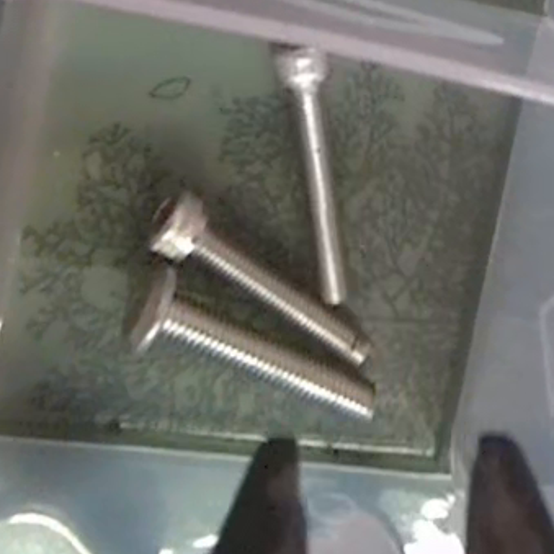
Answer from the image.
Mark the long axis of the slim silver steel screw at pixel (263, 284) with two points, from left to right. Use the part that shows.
(159, 213) and (369, 355)
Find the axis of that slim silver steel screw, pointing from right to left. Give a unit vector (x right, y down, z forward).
[-0.80, -0.50, -0.33]
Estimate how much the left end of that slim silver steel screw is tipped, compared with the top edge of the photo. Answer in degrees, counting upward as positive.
34
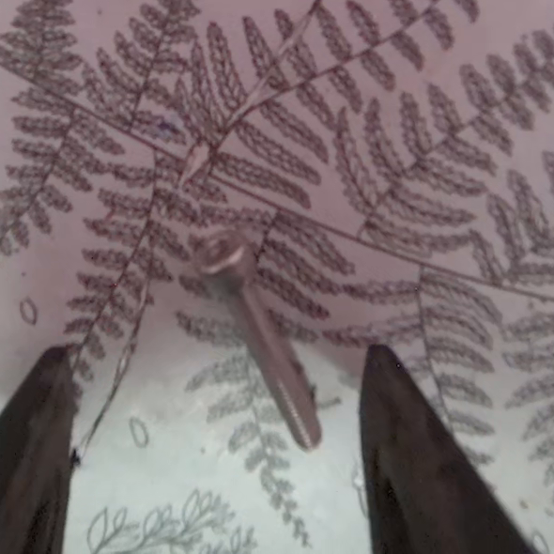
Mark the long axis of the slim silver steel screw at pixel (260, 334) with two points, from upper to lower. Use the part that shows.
(210, 236) and (317, 445)
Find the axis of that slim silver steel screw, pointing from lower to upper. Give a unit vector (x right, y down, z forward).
[-0.42, -0.74, -0.52]
